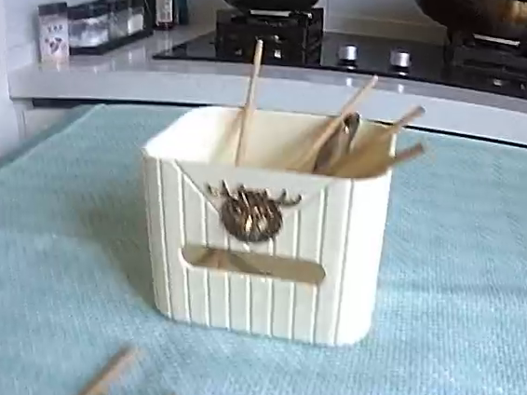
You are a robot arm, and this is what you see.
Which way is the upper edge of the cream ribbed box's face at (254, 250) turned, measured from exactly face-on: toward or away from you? Toward
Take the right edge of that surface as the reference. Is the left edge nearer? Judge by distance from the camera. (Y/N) N
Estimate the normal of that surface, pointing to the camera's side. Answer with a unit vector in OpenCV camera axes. (-0.25, 0.41, -0.88)
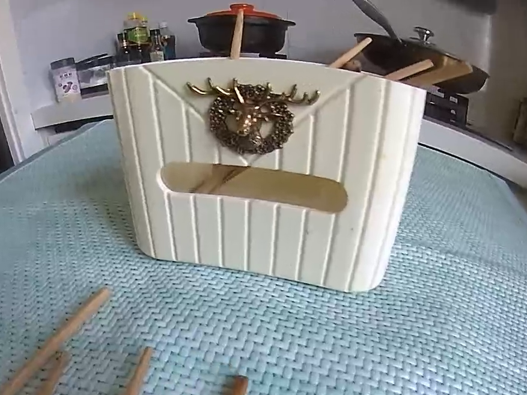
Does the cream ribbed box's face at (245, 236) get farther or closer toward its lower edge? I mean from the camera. Farther
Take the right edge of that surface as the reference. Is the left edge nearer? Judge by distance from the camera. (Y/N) N
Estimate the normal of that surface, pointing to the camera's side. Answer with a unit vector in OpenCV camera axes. (-0.20, 0.38, -0.90)
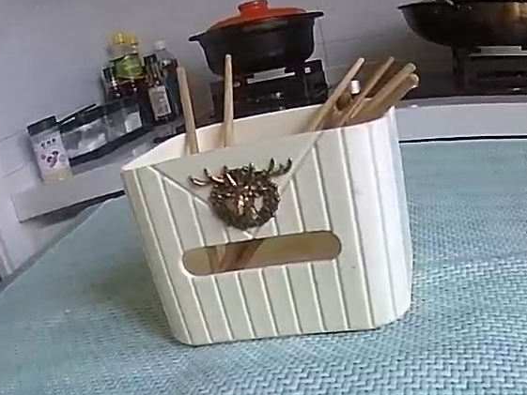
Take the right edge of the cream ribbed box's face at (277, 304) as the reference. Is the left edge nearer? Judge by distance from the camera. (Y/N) N
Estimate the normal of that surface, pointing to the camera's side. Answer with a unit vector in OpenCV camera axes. (-0.23, 0.31, -0.92)
